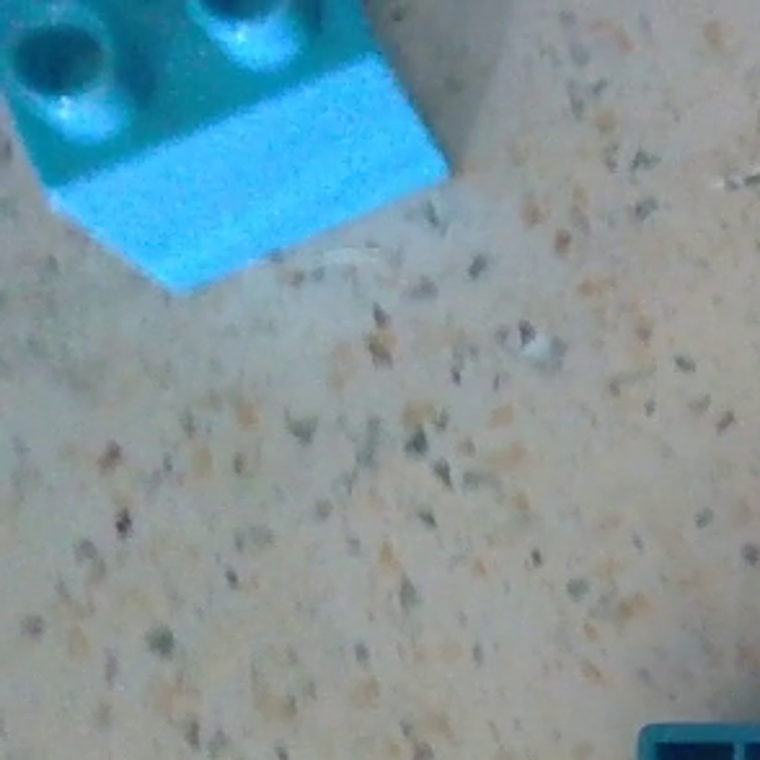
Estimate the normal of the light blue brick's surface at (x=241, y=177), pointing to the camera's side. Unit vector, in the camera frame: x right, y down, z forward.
x=0.32, y=0.82, z=-0.47
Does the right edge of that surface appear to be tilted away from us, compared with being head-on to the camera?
Yes.
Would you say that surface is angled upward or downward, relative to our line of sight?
Downward.
